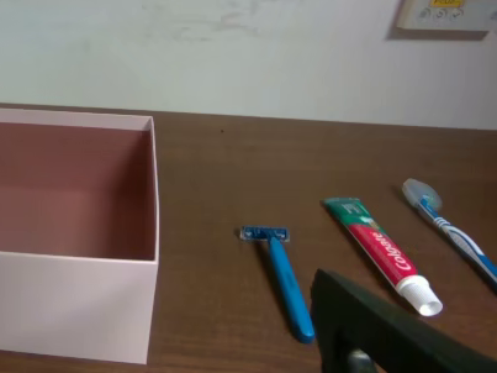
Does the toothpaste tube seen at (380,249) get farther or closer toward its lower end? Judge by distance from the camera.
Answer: Closer
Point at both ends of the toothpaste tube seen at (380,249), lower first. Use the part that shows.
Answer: (436,313) and (334,194)
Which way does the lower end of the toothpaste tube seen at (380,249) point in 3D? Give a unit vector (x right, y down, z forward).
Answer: (0.23, 0.50, -0.83)
